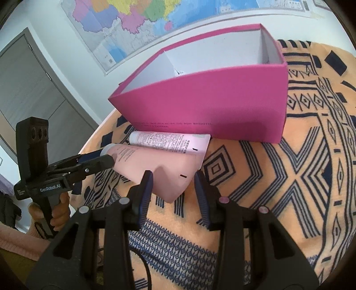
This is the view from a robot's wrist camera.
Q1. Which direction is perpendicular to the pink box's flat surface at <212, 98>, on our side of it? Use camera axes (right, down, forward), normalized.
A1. [-0.41, 0.82, -0.41]

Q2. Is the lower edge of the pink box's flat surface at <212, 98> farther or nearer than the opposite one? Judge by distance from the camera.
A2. farther

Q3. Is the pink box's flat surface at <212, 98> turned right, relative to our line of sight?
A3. no

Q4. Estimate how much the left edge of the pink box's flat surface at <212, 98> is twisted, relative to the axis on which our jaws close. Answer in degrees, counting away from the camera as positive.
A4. 25

